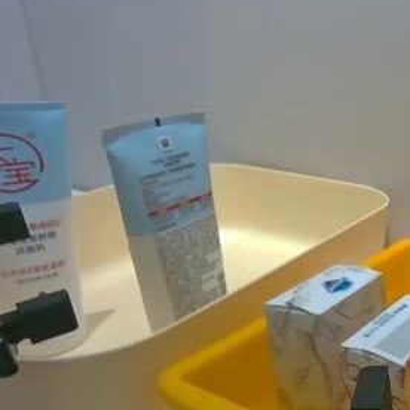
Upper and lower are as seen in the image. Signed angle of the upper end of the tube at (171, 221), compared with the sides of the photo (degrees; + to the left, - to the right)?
12

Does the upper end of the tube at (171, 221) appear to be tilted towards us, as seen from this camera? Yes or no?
yes

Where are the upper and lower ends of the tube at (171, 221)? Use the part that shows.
(149, 115) and (192, 323)

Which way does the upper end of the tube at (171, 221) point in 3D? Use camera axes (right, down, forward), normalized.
[-0.15, -0.98, -0.14]

